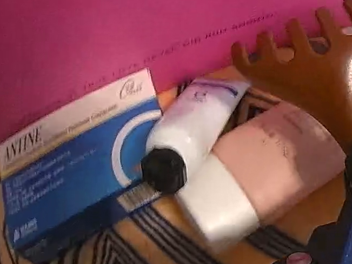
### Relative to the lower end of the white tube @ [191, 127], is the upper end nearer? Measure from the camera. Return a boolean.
false

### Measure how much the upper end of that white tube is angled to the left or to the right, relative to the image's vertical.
right by 39°

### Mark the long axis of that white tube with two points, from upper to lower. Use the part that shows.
[238, 73] and [148, 184]

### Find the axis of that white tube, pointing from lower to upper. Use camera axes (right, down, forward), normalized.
[0.46, -0.48, 0.75]

